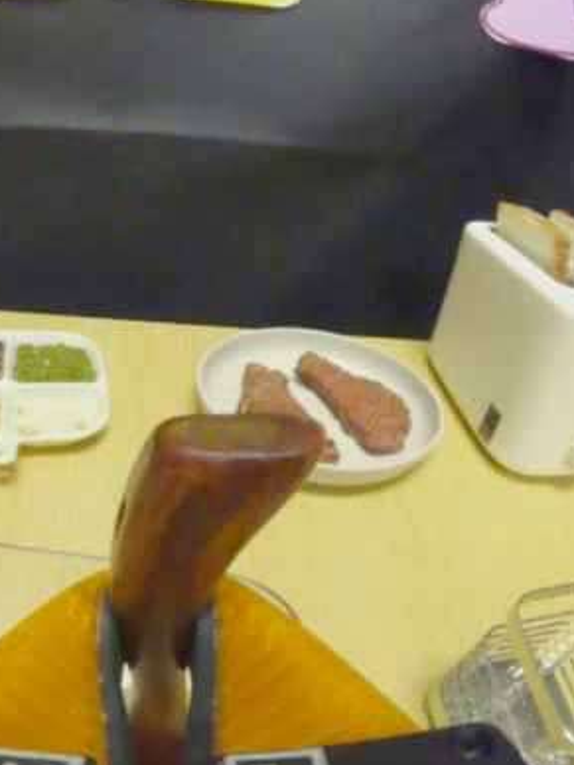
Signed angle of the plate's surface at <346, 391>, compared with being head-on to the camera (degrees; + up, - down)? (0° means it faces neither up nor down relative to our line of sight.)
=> 53
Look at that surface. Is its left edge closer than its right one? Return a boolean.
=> True
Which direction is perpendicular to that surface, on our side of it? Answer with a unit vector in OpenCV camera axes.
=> x=0.15, y=-0.79, z=-0.60
